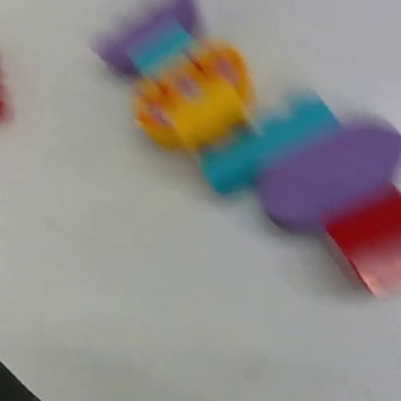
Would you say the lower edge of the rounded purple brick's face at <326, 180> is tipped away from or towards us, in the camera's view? towards
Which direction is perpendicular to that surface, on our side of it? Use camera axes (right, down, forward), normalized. x=-0.18, y=-0.20, z=-0.96
